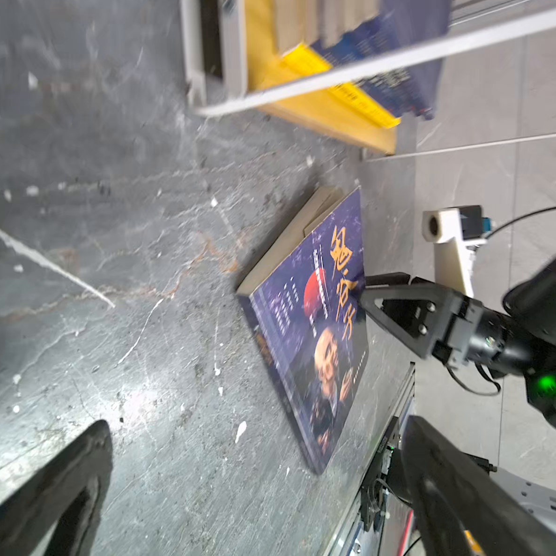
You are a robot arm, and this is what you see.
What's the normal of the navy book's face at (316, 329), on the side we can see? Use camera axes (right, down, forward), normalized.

x=0.81, y=0.14, z=-0.57

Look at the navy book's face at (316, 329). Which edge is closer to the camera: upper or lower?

The upper edge

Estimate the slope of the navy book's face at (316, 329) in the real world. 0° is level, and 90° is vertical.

5 degrees

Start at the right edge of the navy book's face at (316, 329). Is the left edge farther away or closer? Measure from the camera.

Closer

